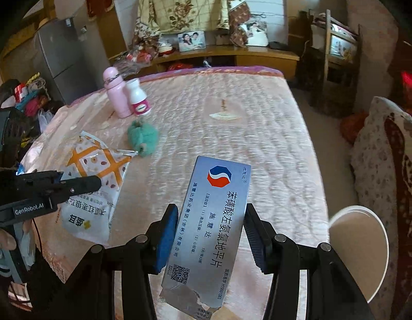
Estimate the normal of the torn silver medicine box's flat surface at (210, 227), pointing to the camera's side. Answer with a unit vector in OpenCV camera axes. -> (-0.09, -0.51, -0.86)
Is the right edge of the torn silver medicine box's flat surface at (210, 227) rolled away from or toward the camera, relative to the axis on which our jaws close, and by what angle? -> 5 degrees toward.
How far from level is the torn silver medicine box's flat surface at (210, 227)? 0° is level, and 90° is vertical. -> 10 degrees.
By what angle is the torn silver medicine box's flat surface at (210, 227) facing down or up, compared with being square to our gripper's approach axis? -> 43 degrees up.
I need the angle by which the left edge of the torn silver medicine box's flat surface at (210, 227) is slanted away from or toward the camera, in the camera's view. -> 4 degrees away.
